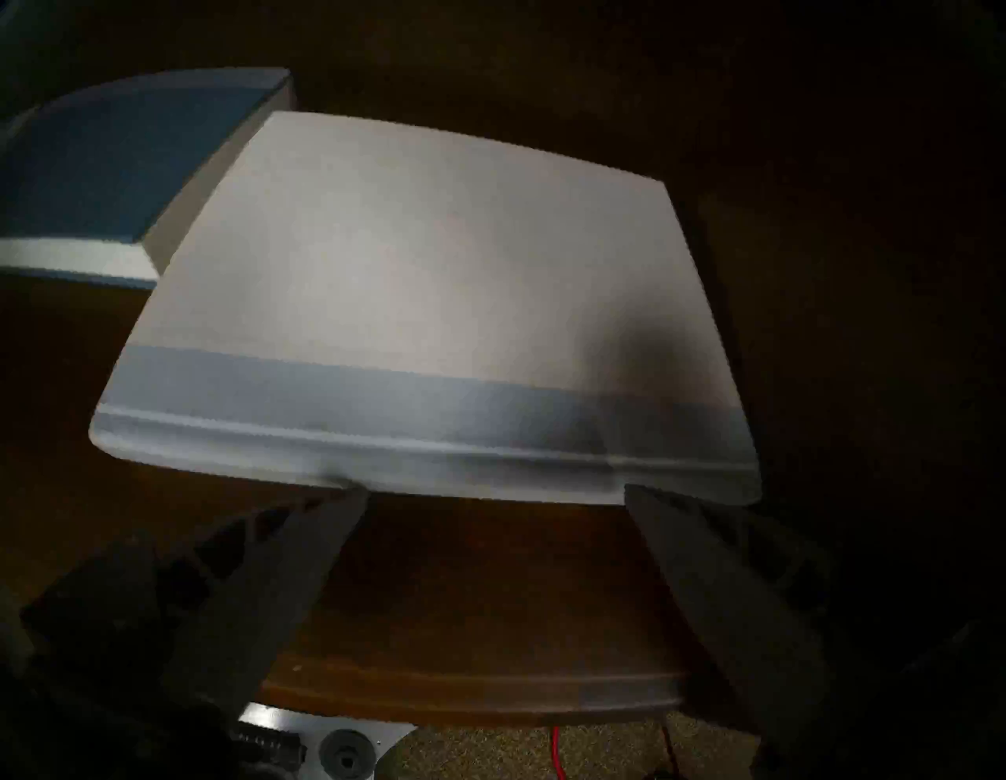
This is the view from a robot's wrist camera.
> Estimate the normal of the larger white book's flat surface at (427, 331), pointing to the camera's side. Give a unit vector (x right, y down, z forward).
x=0.23, y=-0.44, z=-0.87
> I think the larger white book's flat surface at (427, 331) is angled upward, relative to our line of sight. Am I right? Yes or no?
Yes
